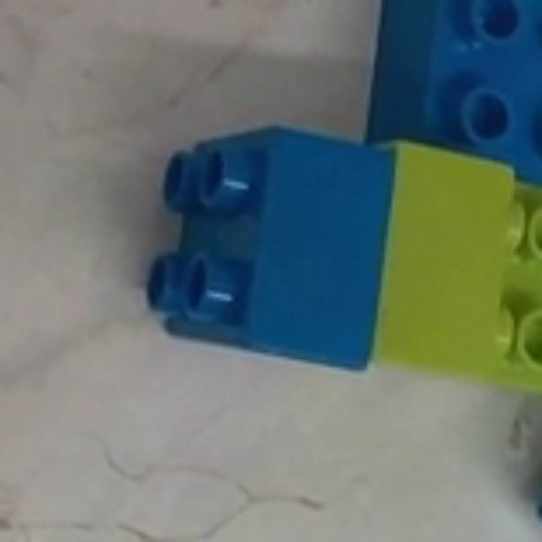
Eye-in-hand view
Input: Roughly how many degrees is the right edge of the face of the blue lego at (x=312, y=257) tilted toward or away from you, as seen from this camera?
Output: Away by 26 degrees.
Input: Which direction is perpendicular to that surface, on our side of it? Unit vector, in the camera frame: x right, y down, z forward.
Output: x=0.41, y=0.01, z=-0.91
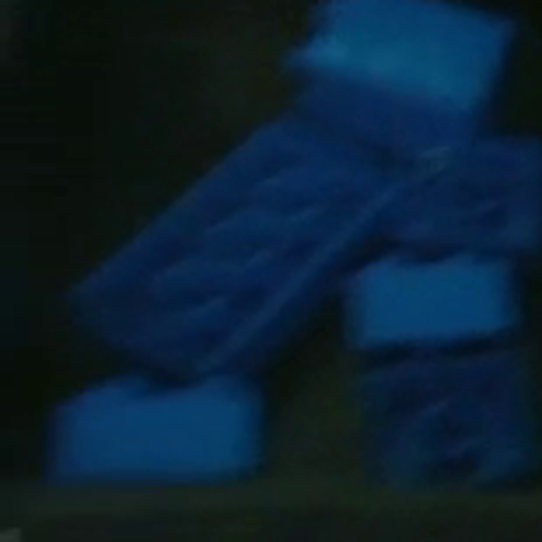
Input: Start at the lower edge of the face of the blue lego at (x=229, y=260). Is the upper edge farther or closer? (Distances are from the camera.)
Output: Farther.
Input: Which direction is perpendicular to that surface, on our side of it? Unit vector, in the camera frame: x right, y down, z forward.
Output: x=-0.04, y=-0.55, z=-0.84
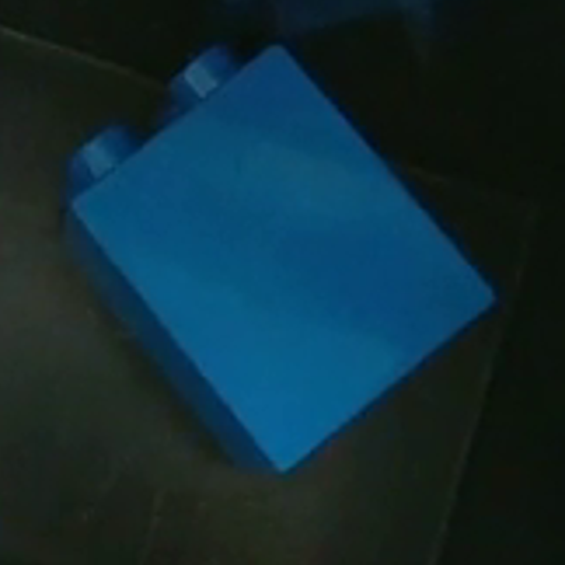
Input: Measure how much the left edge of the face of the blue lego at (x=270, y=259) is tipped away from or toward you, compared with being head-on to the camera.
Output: Toward by 8 degrees.
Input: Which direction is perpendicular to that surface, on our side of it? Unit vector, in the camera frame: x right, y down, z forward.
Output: x=0.14, y=-0.04, z=-0.99
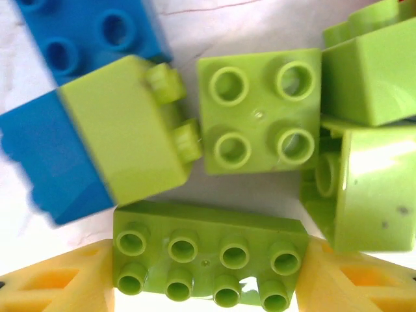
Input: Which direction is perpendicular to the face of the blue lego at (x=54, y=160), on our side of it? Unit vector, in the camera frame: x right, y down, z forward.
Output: x=-0.05, y=0.26, z=-0.96
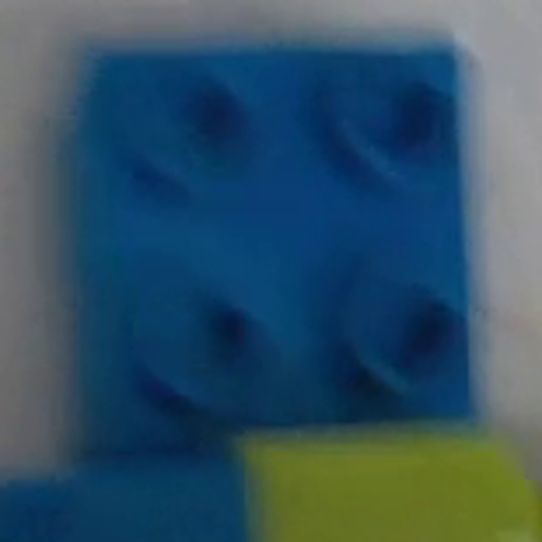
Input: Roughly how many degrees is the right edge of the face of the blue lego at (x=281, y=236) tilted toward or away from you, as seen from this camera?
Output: Away by 17 degrees.
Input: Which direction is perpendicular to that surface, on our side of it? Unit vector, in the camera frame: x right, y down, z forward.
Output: x=0.27, y=-0.22, z=-0.93
